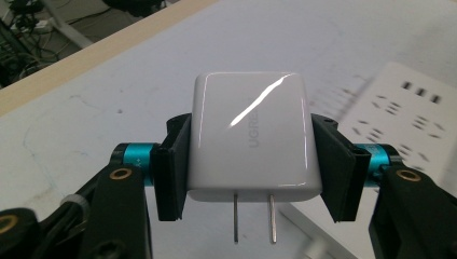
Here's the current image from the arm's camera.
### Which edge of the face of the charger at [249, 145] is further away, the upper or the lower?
Upper.

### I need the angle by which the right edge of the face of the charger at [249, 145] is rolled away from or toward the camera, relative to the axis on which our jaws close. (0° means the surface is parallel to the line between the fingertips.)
Toward by 4°.

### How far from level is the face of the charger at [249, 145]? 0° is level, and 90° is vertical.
12°.

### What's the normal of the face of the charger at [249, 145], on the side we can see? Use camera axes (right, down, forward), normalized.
[-0.08, -0.38, -0.92]

